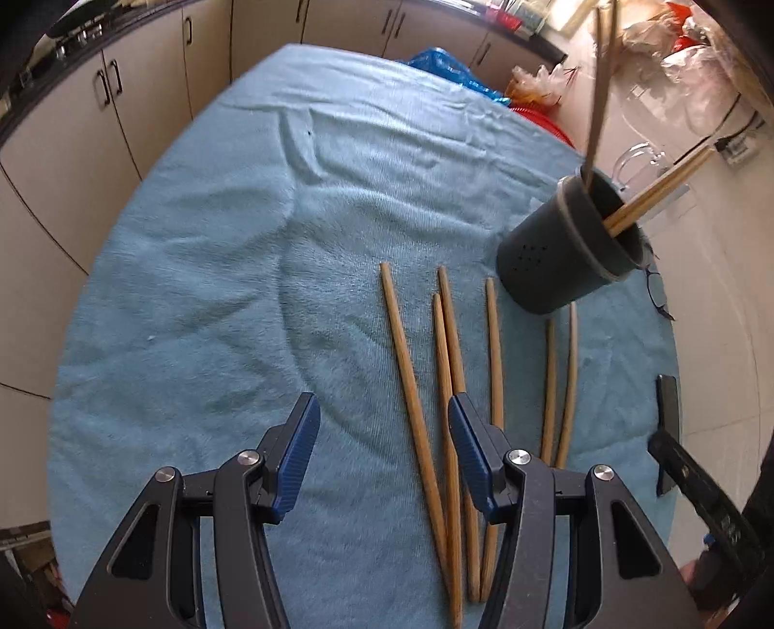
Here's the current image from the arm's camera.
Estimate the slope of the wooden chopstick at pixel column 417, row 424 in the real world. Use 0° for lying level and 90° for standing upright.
0 degrees.

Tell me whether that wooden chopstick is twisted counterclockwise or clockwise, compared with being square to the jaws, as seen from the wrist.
Counterclockwise.

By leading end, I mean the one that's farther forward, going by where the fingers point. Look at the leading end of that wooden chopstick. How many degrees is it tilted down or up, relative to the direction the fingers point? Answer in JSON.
{"direction": "up", "degrees": 58}

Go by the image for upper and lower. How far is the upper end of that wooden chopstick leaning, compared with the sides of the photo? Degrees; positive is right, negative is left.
-12

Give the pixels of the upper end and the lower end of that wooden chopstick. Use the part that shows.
column 383, row 262 and column 448, row 583

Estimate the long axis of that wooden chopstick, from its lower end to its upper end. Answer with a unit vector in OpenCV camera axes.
(-0.19, -0.93, 0.31)

